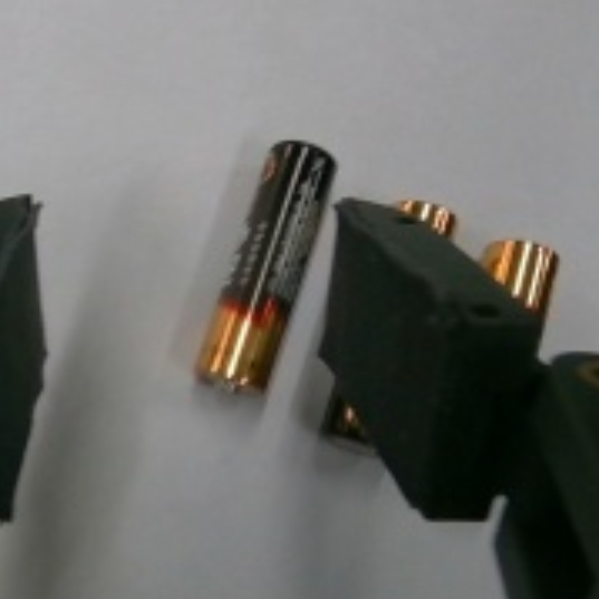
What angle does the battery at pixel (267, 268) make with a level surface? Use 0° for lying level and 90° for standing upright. 3°.
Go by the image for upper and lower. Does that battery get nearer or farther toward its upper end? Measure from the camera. Farther.
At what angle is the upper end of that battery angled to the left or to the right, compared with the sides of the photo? To the right by 17°.
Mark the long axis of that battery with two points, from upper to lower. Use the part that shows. (306, 143) and (229, 389)
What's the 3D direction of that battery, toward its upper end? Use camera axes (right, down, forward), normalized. [0.27, -0.93, 0.26]
